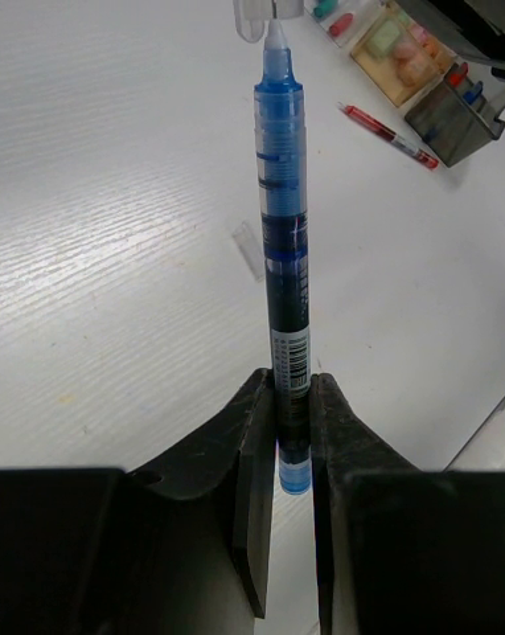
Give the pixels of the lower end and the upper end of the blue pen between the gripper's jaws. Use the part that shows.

(x=296, y=494) and (x=274, y=20)

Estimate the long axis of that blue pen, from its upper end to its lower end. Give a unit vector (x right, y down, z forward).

(0.07, 0.88, 0.48)

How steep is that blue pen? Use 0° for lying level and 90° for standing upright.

38°

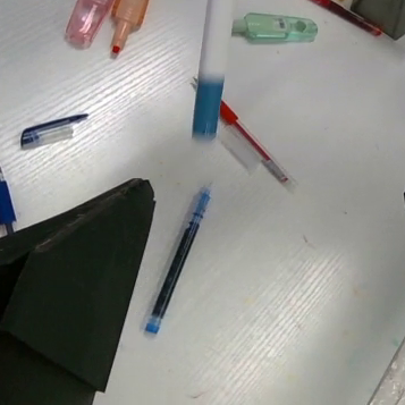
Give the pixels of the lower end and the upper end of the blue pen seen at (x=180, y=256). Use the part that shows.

(x=150, y=332) and (x=208, y=187)

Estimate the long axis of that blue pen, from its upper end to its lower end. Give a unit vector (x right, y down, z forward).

(-0.35, 0.89, -0.29)

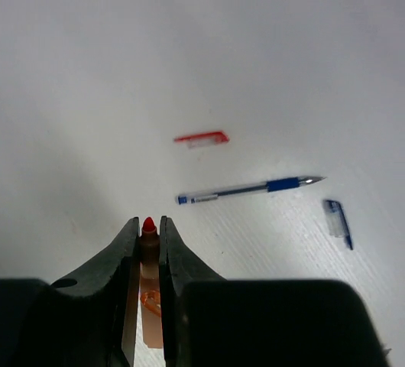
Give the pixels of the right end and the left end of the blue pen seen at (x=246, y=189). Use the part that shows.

(x=324, y=178) and (x=177, y=199)

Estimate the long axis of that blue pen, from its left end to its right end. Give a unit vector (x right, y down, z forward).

(0.99, -0.15, 0.03)

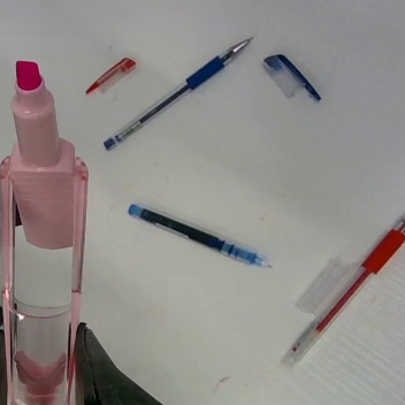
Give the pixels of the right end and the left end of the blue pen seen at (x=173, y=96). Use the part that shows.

(x=251, y=39) and (x=105, y=147)

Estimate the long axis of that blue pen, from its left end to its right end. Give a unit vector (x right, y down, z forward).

(0.85, -0.50, -0.18)

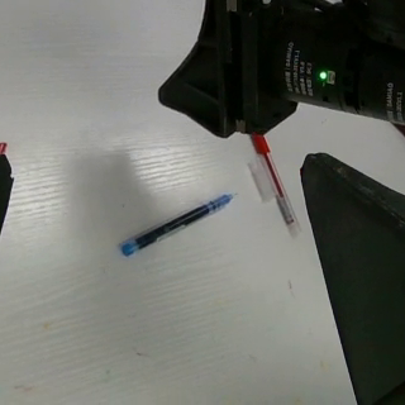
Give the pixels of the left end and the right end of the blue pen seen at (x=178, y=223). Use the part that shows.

(x=121, y=251) and (x=234, y=196)

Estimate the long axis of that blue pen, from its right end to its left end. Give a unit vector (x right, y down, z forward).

(-0.77, 0.36, -0.52)

